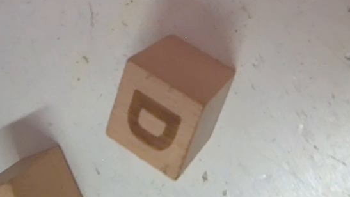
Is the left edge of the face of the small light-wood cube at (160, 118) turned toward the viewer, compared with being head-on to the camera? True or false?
false
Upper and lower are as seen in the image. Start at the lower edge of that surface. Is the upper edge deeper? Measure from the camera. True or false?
false
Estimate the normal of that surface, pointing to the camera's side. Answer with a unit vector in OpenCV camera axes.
(-0.47, 0.35, -0.81)
